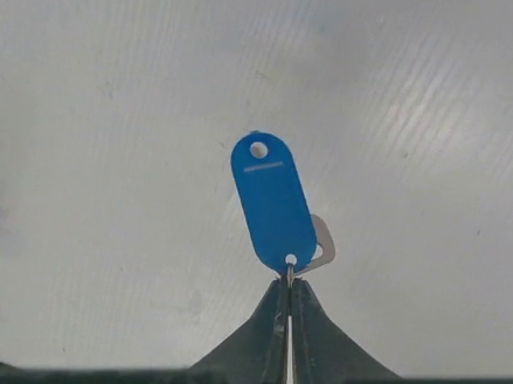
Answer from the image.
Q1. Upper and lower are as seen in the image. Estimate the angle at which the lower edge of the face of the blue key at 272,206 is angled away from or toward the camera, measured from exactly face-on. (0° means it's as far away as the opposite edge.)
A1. toward the camera by 1 deg

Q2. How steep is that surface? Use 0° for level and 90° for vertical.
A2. 24 deg

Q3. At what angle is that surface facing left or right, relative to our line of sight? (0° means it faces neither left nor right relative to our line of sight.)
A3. left by 1 deg

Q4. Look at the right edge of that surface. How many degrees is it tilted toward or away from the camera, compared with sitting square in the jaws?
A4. away from the camera by 2 deg

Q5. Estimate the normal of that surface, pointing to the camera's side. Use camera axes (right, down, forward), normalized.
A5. [-0.05, -0.04, -1.00]

